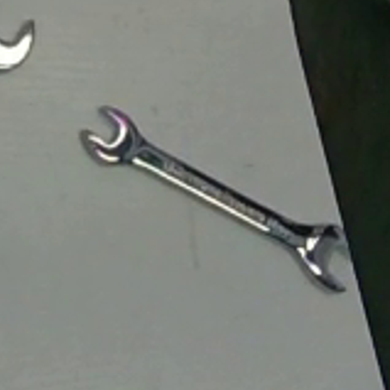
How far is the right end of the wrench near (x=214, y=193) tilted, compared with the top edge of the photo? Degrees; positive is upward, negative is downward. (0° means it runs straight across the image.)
-28
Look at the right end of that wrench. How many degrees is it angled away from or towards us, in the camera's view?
26 degrees away
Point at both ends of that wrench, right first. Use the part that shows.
(x=353, y=267) and (x=86, y=125)
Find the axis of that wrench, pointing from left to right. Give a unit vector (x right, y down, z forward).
(0.82, 0.40, 0.41)
